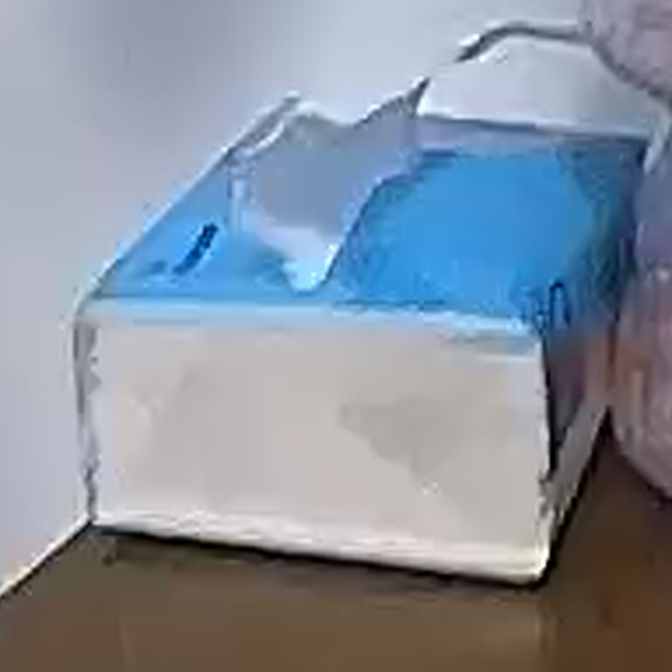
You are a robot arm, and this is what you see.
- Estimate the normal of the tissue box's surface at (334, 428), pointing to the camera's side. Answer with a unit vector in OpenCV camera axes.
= (-0.27, 0.35, -0.90)
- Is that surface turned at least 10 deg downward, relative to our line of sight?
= Yes
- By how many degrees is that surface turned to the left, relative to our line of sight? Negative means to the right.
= 17
